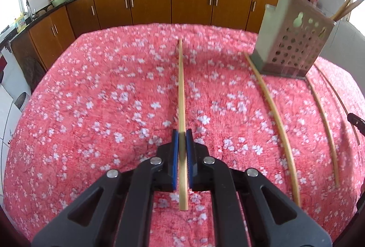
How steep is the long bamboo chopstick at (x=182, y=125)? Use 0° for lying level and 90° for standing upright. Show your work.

Ends: upper (x=180, y=38); lower (x=183, y=210)
Axis, lower to upper (right, down, forward): [-0.02, -0.87, 0.49]
Up: [0.03, -0.48, -0.88]
Result: 0 degrees.

